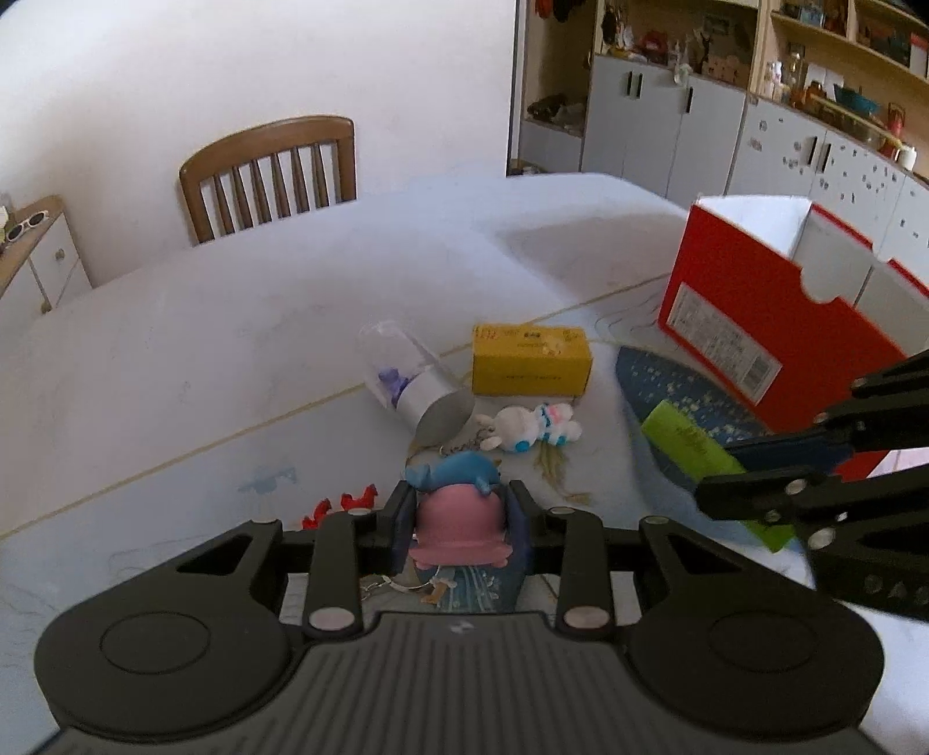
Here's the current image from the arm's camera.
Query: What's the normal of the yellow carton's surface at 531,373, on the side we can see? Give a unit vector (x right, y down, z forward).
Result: (0.01, 0.62, -0.78)
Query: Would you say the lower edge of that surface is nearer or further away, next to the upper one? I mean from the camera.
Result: Further away.
